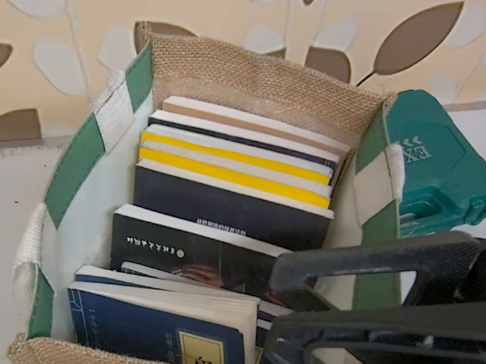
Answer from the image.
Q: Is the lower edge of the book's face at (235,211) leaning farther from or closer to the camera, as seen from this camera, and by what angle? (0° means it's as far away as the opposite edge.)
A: Farther from the camera by 14 degrees
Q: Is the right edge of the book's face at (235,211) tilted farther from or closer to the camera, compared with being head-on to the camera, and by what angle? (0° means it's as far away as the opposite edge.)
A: Closer to the camera by 6 degrees
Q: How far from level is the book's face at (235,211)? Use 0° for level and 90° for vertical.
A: 58 degrees
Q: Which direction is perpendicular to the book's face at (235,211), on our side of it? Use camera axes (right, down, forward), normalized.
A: (-0.08, 0.19, -0.98)
